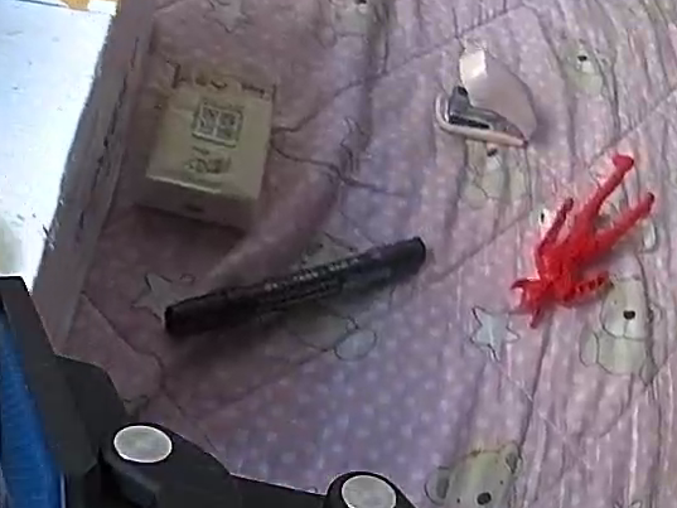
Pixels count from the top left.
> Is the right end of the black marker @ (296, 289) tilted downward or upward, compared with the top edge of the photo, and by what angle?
15 degrees up.
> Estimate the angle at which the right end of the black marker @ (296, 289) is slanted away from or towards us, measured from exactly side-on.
29 degrees away.
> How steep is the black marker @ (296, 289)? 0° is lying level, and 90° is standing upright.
4 degrees.
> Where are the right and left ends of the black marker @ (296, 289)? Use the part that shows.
(426, 250) and (164, 322)
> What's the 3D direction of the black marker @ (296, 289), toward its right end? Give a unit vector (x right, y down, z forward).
(0.83, -0.19, 0.53)
